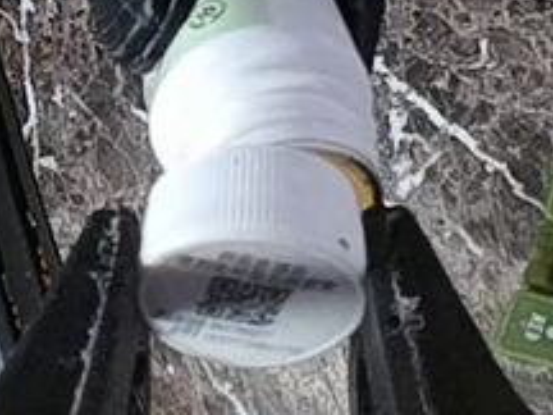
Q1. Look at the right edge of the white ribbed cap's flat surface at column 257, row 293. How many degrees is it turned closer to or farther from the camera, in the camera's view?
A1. 1° farther from the camera

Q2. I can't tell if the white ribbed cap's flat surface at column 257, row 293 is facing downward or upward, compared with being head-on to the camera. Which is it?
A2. Downward

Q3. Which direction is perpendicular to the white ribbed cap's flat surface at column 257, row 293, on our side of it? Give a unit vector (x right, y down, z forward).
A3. x=0.03, y=0.73, z=-0.69

